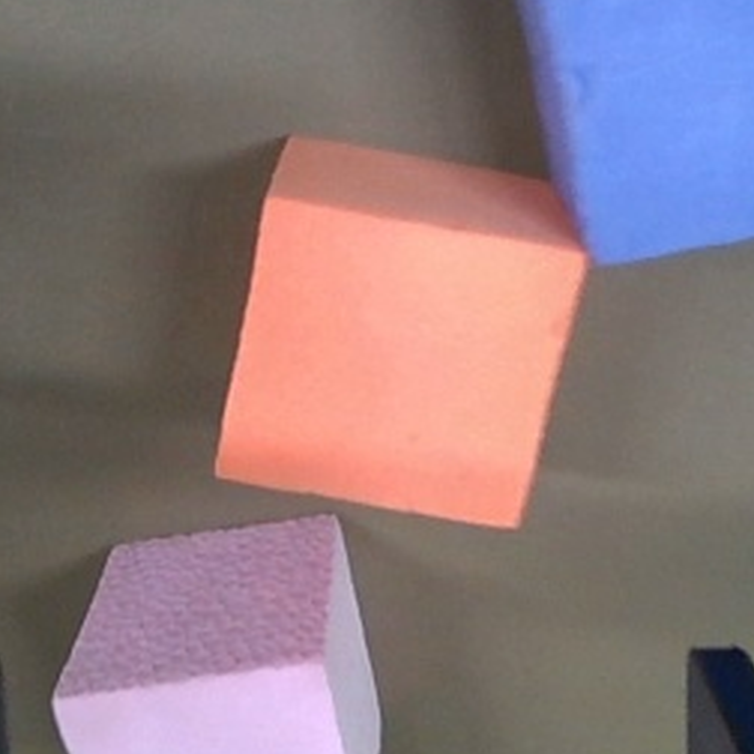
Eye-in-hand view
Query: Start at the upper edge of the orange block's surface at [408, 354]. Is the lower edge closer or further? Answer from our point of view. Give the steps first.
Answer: Normal (right, down, forward): (-0.01, 0.40, -0.91)
Result: Further.
